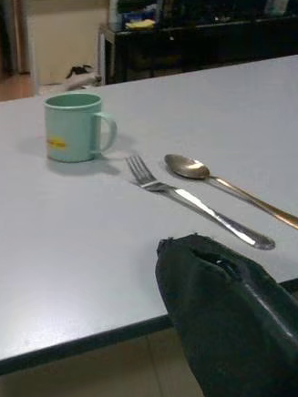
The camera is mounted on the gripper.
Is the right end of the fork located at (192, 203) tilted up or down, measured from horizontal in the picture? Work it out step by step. Ends: right (274, 247); left (122, 165)
Result: down
